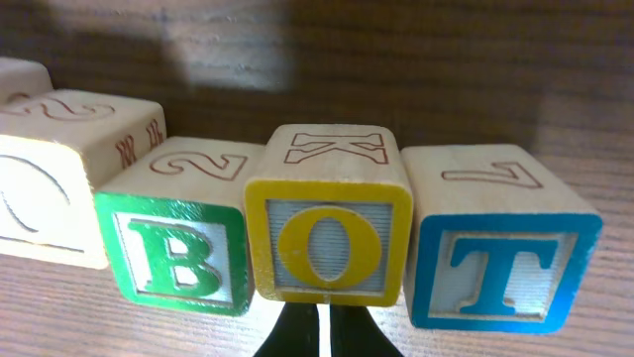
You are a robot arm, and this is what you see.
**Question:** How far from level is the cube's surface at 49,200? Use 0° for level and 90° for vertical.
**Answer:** 1°

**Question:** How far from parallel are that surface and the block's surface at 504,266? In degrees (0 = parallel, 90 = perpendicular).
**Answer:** 3°

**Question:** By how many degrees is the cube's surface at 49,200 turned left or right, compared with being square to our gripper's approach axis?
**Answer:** 6° left

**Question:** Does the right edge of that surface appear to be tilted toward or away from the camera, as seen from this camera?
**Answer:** toward

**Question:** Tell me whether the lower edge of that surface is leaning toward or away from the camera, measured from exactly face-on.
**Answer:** away

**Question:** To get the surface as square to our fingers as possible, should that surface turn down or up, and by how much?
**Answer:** turn it 3° up

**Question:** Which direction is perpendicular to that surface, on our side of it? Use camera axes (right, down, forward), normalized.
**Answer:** (-0.10, 0.47, -0.88)

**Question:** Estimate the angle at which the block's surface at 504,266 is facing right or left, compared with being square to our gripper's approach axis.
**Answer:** 4° left

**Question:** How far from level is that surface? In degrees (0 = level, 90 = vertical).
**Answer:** 2°

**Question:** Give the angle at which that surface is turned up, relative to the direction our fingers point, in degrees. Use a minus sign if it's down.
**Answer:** -1

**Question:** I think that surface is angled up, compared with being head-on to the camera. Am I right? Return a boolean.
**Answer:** false

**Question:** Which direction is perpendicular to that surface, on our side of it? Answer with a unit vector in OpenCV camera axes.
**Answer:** (-0.08, 0.43, -0.90)

